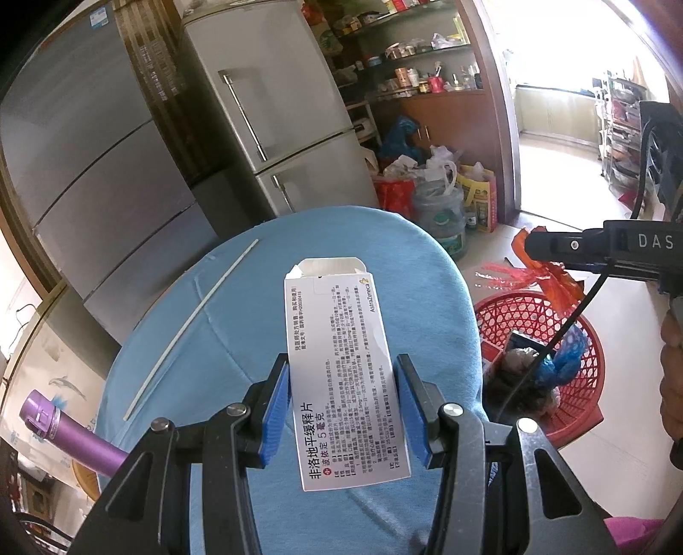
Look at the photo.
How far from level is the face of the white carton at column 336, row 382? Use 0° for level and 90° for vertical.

29 degrees

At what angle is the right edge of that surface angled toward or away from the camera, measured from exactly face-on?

away by 3 degrees

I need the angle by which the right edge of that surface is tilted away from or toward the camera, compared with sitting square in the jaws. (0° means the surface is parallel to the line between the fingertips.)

away by 3 degrees

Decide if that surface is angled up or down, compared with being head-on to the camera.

up

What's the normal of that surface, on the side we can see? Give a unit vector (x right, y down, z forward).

x=0.07, y=-0.53, z=-0.84

